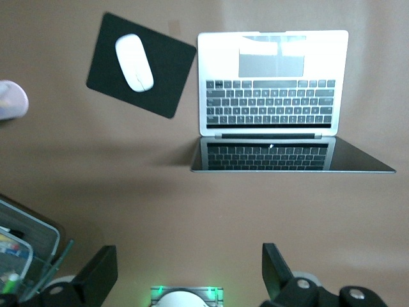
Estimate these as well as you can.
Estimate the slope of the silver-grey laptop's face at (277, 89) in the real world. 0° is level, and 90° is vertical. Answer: 0 deg
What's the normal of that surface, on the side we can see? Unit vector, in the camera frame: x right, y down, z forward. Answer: x=-0.05, y=0.23, z=-0.97
